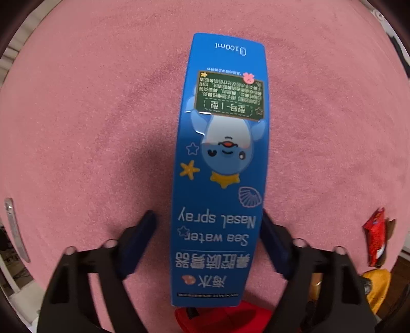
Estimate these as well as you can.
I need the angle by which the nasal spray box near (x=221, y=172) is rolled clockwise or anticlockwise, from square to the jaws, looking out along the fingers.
clockwise by 5°
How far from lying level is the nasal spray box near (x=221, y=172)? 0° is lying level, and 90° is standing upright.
1°
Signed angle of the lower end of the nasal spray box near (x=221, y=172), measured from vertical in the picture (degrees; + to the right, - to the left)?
-6
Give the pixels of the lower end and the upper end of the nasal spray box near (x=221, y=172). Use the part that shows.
(x=203, y=310) and (x=230, y=33)
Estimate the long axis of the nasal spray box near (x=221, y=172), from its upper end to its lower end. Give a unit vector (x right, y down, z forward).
x=-0.10, y=1.00, z=-0.01
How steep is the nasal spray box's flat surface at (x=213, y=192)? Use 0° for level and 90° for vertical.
4°
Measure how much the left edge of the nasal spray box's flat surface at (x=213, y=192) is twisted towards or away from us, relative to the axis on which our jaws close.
towards by 2°
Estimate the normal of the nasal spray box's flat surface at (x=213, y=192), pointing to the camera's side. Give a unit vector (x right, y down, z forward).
x=0.05, y=-0.01, z=-1.00
